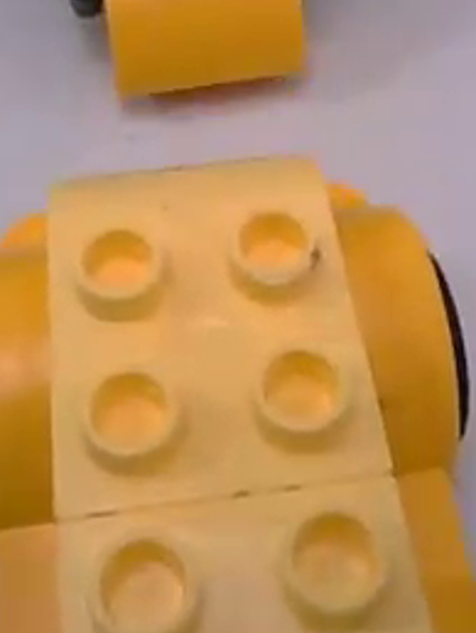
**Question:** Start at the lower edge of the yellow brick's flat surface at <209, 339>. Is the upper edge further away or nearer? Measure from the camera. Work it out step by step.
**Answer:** Normal (right, down, forward): [-0.01, -0.50, -0.86]
Result: Further away.

